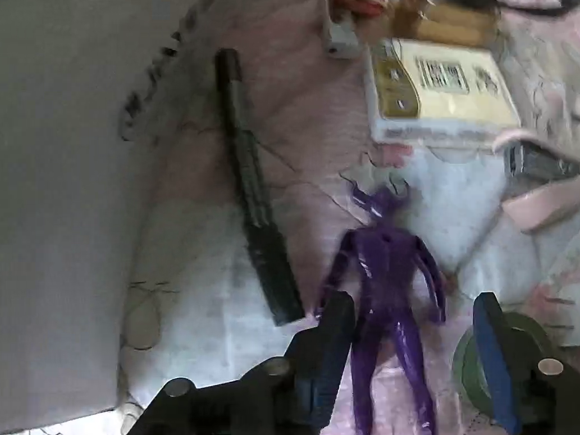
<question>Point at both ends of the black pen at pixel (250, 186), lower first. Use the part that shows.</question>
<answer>(292, 322) and (224, 48)</answer>
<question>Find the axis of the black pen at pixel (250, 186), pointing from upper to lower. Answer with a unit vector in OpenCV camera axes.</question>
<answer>[0.29, 0.89, -0.35]</answer>
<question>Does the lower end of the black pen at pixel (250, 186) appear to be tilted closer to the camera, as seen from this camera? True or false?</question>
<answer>True.</answer>
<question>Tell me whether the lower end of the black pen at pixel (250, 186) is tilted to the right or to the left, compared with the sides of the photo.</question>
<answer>Right.</answer>
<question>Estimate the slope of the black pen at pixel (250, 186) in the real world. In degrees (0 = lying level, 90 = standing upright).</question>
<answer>1°.</answer>
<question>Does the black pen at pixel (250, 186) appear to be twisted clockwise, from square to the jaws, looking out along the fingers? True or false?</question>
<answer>False.</answer>
